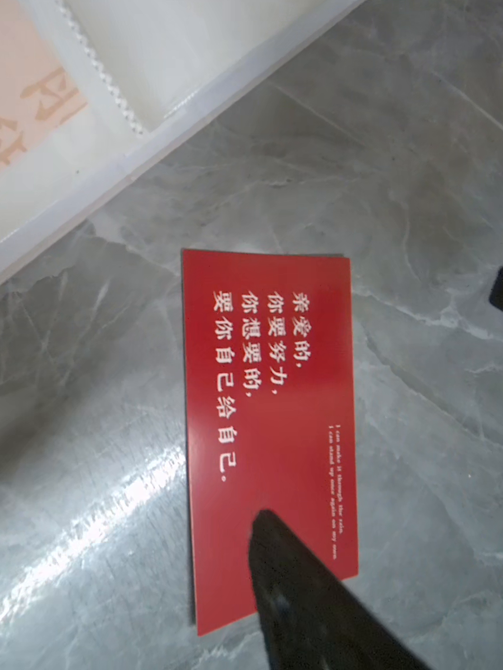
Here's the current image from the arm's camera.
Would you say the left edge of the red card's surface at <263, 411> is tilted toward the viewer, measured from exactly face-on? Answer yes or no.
yes
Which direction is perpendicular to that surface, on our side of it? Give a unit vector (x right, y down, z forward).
x=0.66, y=-0.01, z=-0.75
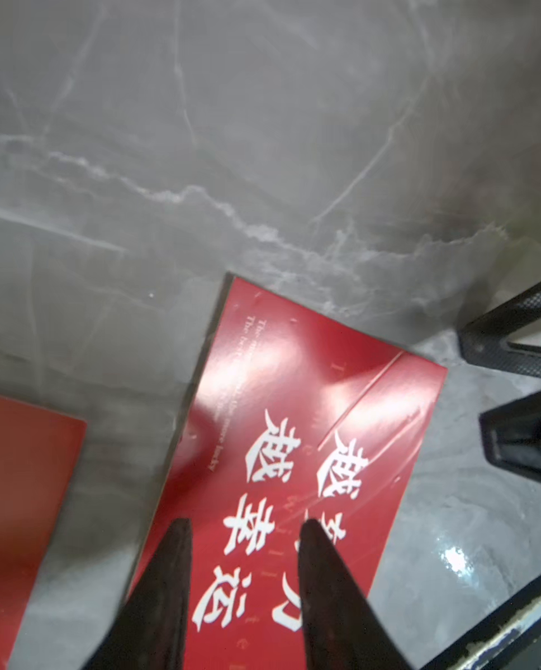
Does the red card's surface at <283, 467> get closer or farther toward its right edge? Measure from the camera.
farther
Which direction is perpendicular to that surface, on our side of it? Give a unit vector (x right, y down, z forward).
x=0.41, y=0.13, z=-0.90
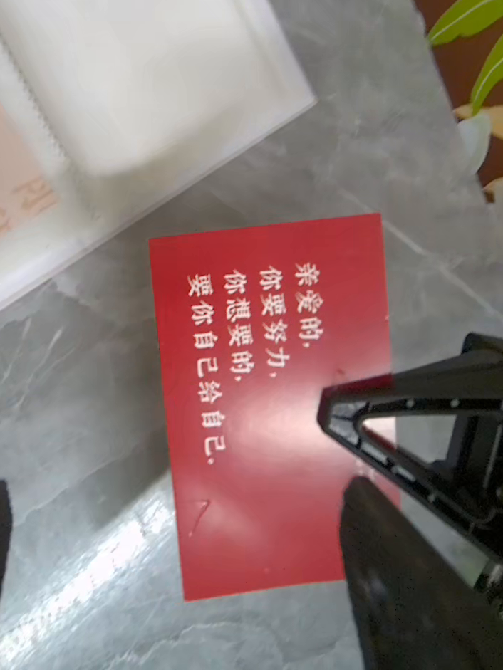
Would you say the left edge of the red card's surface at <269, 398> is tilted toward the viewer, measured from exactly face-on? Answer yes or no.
yes
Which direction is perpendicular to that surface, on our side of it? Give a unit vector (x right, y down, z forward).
x=0.16, y=0.26, z=-0.95
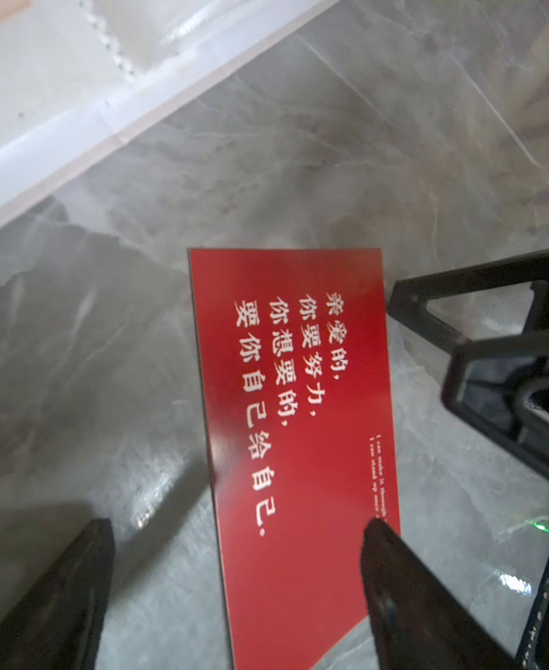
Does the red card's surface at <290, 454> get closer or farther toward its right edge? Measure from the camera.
farther
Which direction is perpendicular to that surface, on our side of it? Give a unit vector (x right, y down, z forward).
x=0.64, y=-0.02, z=-0.76
